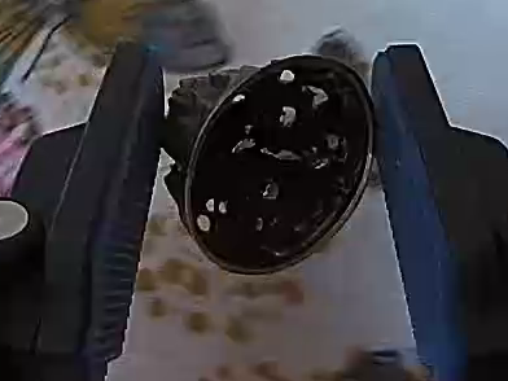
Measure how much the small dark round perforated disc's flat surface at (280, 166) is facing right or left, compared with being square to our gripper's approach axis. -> 23° right.
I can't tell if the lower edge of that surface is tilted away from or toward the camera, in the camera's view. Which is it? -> Away from the camera.
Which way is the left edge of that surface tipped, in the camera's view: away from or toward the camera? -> Toward the camera.
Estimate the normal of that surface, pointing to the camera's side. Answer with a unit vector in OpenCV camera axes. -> (0.38, 0.42, -0.82)
